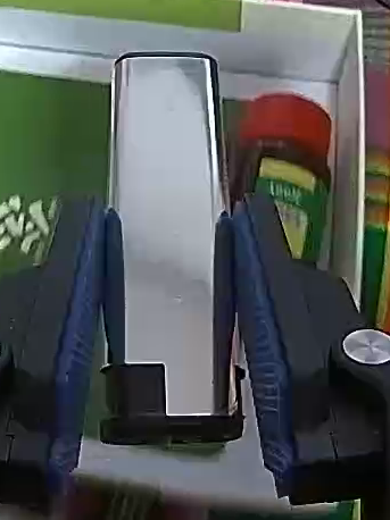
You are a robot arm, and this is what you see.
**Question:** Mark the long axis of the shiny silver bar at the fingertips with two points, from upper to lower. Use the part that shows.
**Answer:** [164, 53] and [171, 441]

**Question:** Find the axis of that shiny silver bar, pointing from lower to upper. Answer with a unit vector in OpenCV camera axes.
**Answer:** (-0.03, -0.95, 0.30)

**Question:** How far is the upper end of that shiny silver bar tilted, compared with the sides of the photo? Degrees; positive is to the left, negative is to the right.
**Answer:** 1

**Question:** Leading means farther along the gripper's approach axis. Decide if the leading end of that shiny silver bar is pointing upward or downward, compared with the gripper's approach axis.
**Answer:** up

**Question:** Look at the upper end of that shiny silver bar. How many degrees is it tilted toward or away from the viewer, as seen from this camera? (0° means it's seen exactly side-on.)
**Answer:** 20 degrees away

